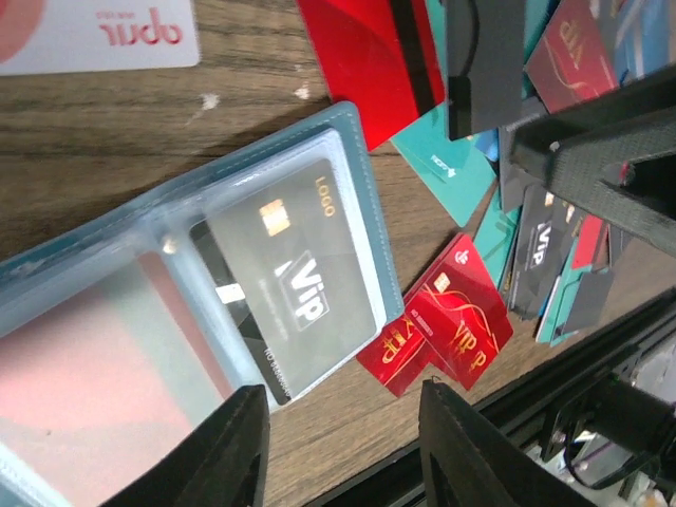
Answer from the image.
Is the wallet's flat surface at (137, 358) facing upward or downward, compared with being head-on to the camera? Downward.
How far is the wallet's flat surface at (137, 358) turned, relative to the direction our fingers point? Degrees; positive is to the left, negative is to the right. -44
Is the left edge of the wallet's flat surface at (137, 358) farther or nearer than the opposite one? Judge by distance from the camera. Nearer.
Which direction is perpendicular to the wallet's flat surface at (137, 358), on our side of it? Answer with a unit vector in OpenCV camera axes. (0.69, 0.24, -0.68)
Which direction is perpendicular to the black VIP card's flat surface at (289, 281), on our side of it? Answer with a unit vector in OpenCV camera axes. (0.58, 0.30, -0.76)
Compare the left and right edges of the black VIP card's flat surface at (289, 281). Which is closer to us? The left edge.
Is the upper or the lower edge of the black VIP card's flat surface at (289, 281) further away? The lower edge.
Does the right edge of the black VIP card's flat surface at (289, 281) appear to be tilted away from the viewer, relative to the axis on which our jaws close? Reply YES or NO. YES
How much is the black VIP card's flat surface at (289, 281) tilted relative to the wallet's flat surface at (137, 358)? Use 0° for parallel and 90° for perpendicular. 9°.
